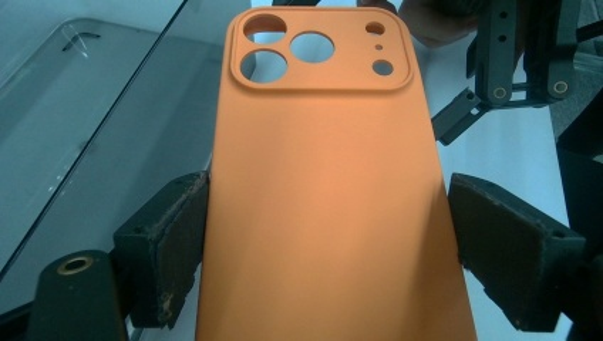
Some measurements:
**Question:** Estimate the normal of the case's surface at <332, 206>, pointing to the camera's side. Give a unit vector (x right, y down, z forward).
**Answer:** (0.04, -0.38, -0.92)

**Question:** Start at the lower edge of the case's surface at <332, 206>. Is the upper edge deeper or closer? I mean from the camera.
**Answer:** deeper

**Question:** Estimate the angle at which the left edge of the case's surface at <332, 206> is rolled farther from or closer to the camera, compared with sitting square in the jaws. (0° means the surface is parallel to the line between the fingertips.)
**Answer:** 2 degrees closer

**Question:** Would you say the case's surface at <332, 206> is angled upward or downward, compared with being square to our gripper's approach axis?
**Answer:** up

